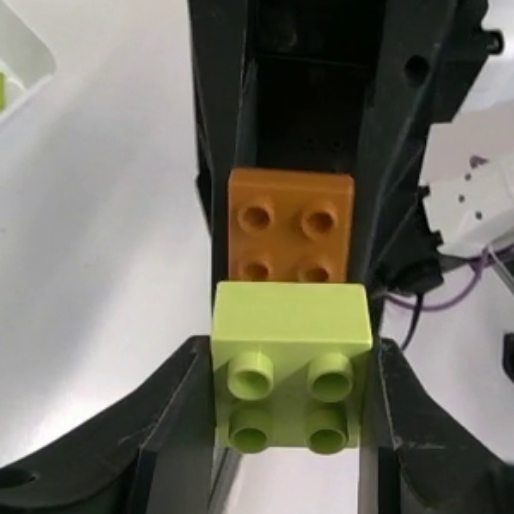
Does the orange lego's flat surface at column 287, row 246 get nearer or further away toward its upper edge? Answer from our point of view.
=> nearer
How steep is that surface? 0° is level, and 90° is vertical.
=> 71°
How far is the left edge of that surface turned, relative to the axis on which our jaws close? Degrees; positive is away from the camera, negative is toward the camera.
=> 2
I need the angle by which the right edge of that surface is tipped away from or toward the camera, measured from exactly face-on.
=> toward the camera by 4°
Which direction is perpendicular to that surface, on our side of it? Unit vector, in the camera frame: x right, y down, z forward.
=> (-0.10, 0.43, -0.90)
